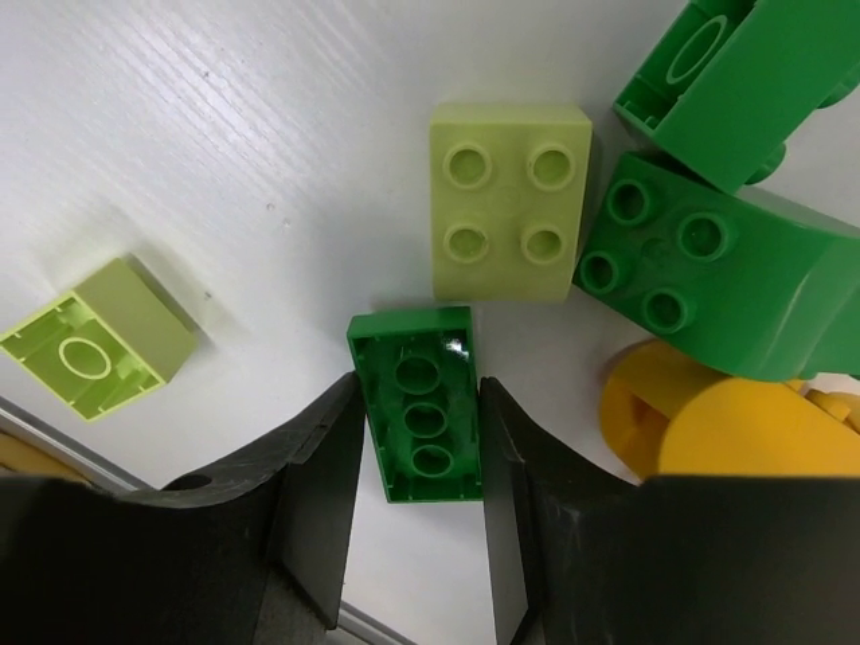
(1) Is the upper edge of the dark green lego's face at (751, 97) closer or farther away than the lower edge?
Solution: Closer
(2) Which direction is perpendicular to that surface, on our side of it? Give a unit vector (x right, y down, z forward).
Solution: [-0.07, 0.50, -0.86]
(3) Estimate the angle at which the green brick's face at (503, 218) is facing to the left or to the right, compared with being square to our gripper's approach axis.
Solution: 2° left
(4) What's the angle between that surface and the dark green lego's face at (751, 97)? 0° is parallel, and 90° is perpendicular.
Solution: 3°
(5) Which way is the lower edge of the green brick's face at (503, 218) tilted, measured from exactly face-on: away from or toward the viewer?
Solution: Away
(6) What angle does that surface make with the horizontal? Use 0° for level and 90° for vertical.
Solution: 2°
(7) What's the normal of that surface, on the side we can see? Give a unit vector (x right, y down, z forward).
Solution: [-0.06, 0.55, -0.83]
